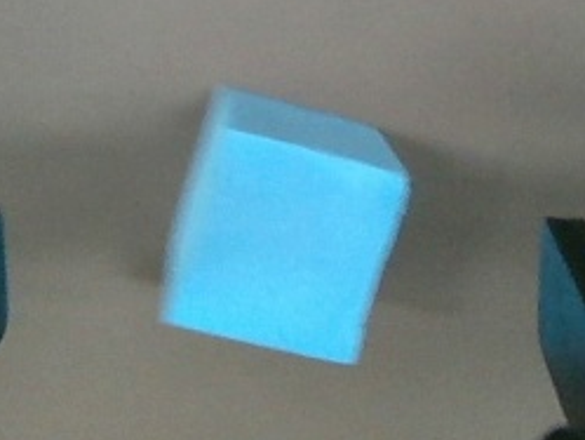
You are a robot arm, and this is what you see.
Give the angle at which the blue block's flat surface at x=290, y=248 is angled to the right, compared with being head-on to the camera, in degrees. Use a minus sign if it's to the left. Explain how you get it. Normal (right, down, forward): x=0.07, y=0.33, z=-0.94
Result: 4
